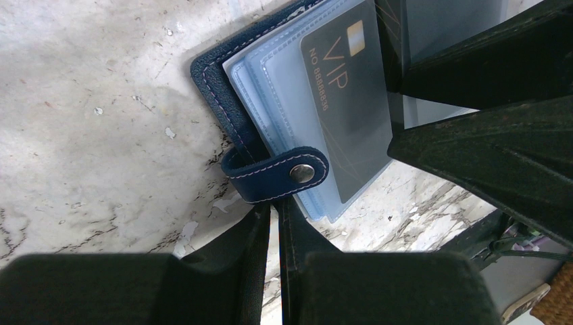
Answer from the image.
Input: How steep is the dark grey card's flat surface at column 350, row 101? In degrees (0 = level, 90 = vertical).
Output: 7°
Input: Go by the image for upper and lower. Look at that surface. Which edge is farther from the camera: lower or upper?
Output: Lower
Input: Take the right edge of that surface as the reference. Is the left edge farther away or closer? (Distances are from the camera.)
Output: Closer
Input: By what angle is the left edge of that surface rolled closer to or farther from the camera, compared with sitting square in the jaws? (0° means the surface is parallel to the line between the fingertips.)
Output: Closer by 31°
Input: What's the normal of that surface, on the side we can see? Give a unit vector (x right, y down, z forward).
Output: (0.52, 0.40, -0.75)
